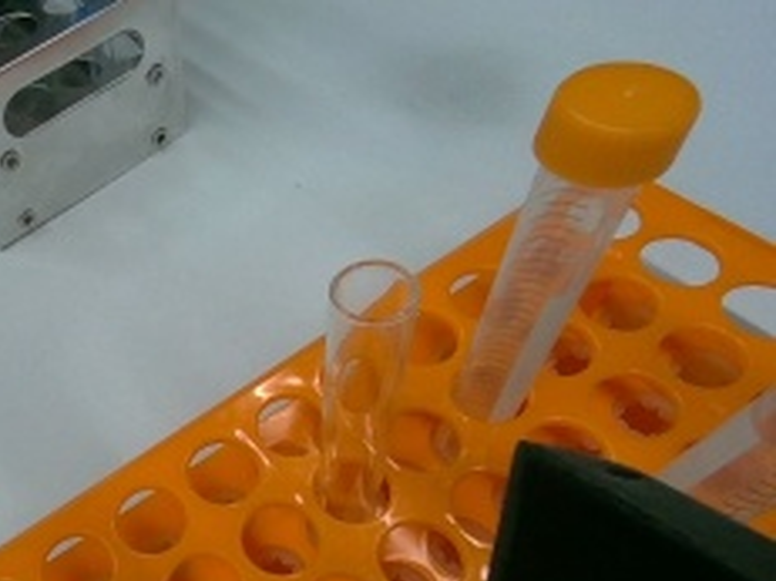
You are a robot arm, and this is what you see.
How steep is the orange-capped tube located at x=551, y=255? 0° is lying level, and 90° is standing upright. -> 87°
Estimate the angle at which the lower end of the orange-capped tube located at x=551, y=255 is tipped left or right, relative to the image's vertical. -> 25° left
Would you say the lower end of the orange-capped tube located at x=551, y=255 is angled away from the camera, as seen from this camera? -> yes
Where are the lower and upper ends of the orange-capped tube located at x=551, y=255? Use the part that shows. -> x=476, y=417 and x=642, y=64
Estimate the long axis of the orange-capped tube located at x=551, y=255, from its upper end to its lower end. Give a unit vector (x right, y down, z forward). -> x=-0.12, y=0.67, z=0.73
